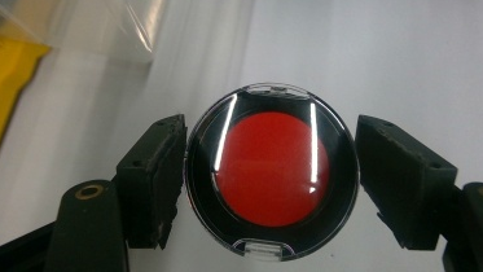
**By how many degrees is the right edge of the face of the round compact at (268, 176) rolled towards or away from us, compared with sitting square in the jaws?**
Towards by 1 degree.

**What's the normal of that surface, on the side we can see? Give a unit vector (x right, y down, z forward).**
[-0.03, -0.20, -0.98]

